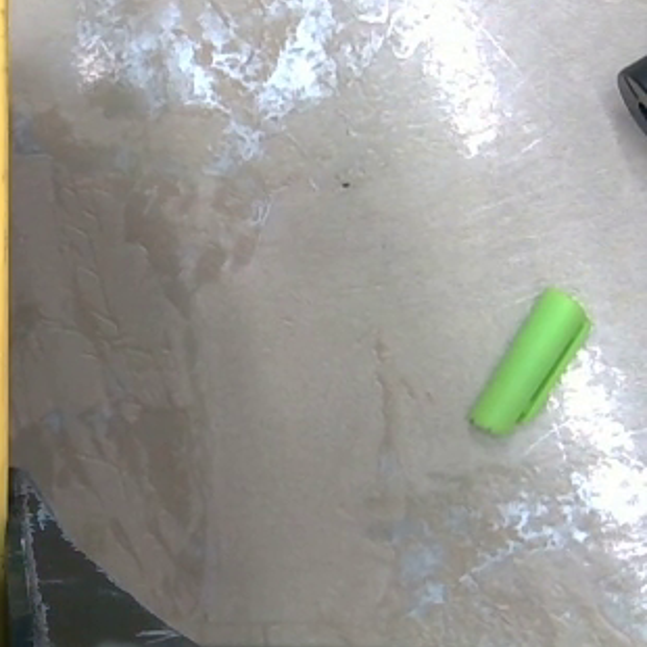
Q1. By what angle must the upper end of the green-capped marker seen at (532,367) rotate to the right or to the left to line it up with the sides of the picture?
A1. Turn it 34° left

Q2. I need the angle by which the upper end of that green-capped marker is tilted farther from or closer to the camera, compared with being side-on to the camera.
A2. 3° farther

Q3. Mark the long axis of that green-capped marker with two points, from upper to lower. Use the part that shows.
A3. (579,298) and (487,433)

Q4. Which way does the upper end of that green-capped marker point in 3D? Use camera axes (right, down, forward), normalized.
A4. x=0.49, y=-0.87, z=0.00

